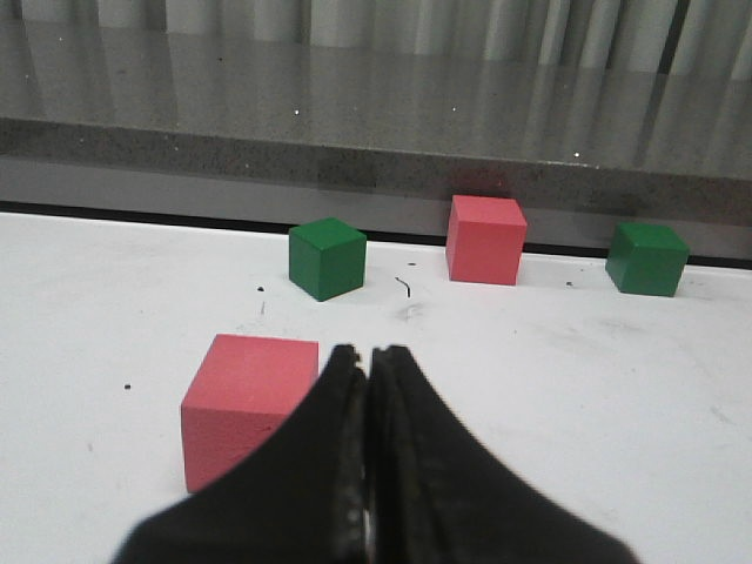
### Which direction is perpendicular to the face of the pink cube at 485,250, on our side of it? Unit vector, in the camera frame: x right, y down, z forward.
[-0.05, 0.50, -0.86]

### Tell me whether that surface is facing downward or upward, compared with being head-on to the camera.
Down

